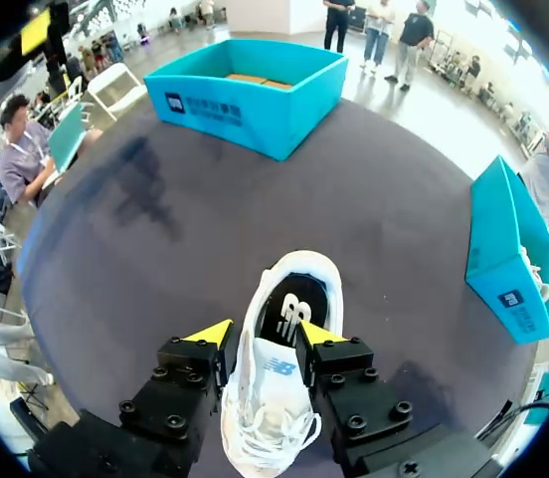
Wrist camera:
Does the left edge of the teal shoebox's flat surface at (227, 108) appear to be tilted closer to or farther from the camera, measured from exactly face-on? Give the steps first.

Normal (right, down, forward): x=-0.52, y=0.78, z=-0.35
Result: Farther.

